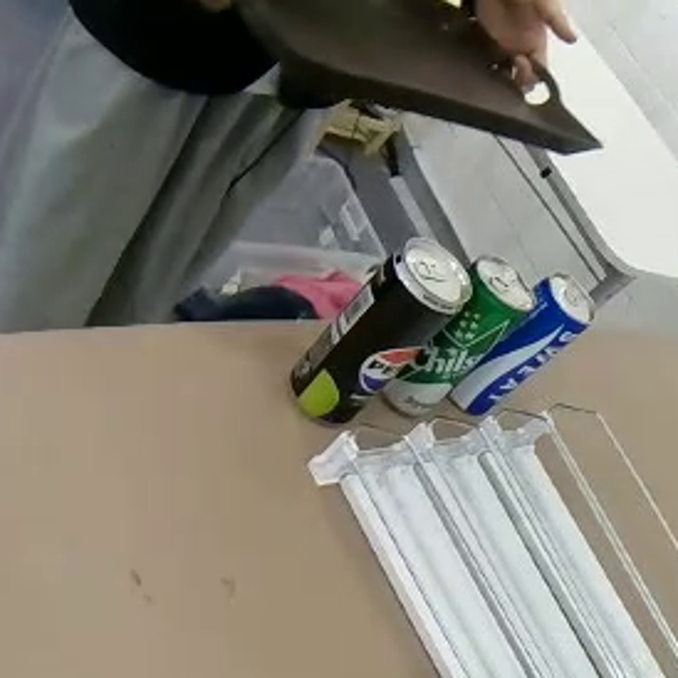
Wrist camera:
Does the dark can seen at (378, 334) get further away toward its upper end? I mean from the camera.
nope
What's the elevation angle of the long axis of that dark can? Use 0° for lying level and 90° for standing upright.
86°
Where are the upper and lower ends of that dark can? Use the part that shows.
(455, 257) and (304, 412)
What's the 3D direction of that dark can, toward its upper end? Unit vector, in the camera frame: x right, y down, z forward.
x=0.57, y=-0.62, z=-0.54
